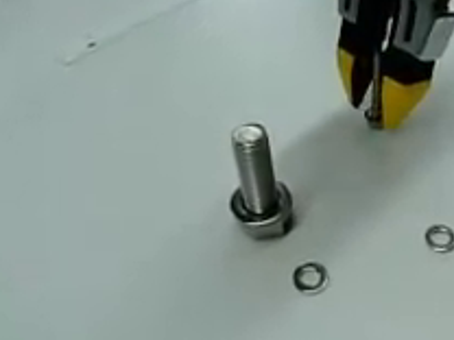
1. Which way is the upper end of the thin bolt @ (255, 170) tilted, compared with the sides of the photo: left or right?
Left.
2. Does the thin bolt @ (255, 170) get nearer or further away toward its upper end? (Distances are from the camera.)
Nearer.
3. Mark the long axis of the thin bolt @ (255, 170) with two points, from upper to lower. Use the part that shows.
(247, 124) and (263, 215)
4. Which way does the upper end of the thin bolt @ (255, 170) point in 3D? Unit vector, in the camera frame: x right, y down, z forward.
[-0.18, -0.79, -0.58]
